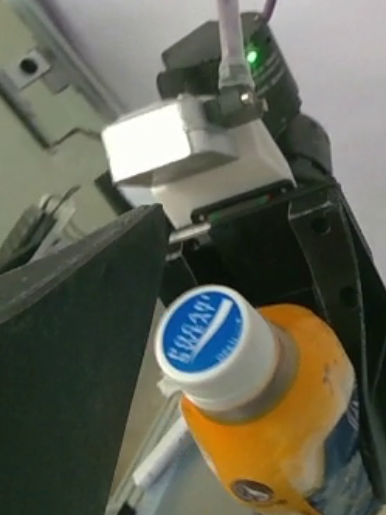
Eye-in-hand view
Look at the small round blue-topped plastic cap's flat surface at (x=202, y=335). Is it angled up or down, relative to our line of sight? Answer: Up.
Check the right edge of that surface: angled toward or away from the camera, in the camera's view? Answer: Toward.
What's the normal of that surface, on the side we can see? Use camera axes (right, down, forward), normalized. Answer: (-0.36, -0.48, -0.80)
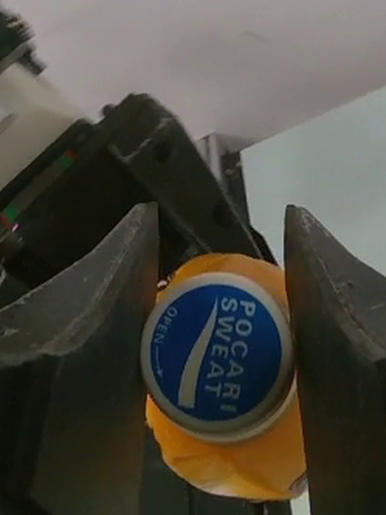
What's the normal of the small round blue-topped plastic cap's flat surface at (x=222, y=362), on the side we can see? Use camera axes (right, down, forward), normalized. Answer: (-0.04, -0.04, -1.00)
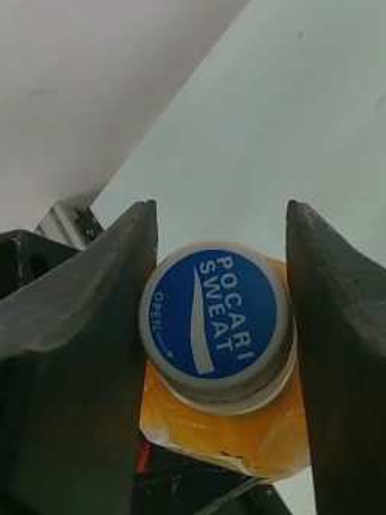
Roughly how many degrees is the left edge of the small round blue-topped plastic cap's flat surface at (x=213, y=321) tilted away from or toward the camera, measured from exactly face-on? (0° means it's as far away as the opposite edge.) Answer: 6 degrees away.
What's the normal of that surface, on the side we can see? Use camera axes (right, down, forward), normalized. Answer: (-0.13, -0.34, -0.93)
